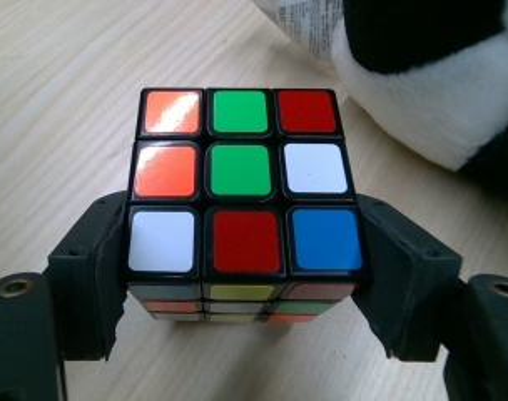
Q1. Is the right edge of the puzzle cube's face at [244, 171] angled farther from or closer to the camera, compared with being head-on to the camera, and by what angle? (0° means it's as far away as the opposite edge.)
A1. 4 deg farther

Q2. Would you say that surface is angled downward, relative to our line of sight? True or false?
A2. false

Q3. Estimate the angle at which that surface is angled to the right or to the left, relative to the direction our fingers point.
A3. 3 deg left

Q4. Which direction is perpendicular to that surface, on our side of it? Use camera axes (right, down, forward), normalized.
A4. (0.08, -0.42, -0.90)

